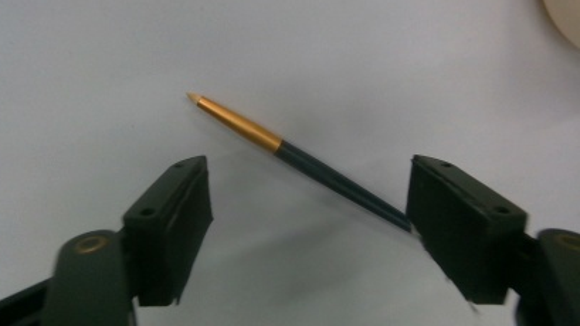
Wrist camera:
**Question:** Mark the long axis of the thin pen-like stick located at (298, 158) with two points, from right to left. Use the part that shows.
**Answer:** (412, 227) and (187, 93)

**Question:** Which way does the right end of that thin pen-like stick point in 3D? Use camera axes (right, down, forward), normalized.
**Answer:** (0.83, 0.49, 0.28)

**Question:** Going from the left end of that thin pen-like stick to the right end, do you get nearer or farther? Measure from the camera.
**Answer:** farther

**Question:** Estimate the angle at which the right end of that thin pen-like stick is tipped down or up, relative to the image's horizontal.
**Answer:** down by 31 degrees

